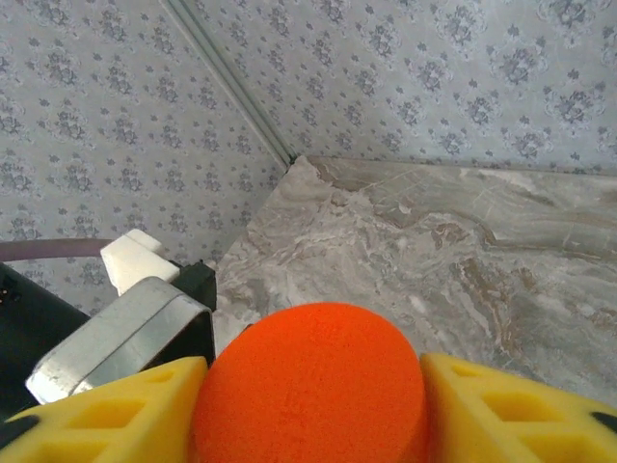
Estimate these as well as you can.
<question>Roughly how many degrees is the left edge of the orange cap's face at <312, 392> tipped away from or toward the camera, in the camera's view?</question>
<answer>7° away.</answer>
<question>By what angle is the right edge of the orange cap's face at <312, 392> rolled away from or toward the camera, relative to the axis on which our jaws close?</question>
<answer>5° toward.</answer>
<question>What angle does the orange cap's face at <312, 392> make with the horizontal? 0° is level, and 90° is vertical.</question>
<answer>23°.</answer>
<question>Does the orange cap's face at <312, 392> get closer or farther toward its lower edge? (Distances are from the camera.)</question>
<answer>Closer.</answer>
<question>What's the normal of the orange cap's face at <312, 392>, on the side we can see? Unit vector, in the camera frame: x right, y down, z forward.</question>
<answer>[-0.11, -0.78, -0.62]</answer>
